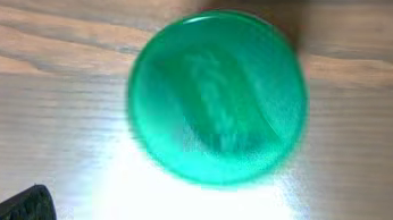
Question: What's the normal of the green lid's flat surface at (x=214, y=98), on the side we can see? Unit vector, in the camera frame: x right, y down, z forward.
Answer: x=-0.13, y=0.24, z=-0.96

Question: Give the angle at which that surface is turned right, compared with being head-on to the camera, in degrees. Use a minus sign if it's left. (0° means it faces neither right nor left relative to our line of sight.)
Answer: -5

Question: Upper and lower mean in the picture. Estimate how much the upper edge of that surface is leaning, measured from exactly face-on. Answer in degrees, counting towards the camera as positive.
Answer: 12

